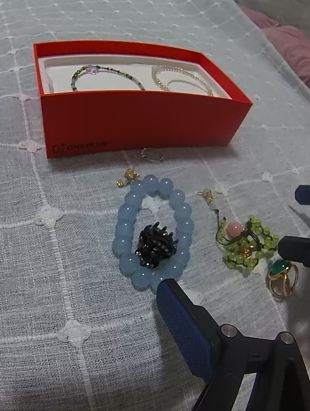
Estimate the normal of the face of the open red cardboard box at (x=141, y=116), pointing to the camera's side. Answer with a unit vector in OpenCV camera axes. x=0.32, y=0.86, z=-0.40
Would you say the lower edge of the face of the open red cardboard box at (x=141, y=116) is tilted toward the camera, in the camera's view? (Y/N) N
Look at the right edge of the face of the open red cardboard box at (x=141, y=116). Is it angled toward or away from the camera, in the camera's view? Away.
